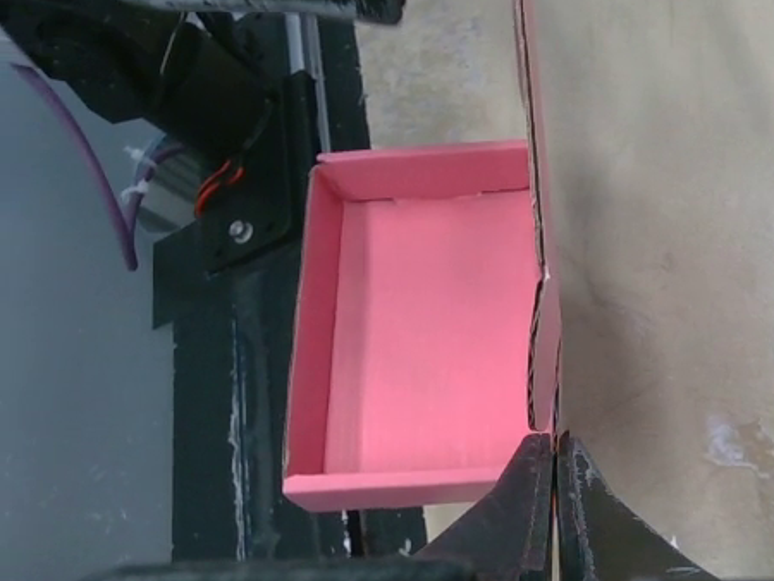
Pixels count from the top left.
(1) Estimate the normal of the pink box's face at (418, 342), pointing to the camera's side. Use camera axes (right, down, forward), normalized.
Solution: x=-0.21, y=-0.54, z=-0.82
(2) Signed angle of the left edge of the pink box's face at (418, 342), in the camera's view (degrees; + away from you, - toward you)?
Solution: 11
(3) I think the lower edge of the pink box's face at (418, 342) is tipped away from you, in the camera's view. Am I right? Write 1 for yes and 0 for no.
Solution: 0
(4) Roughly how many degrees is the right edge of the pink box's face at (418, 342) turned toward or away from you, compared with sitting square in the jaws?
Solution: 1° away
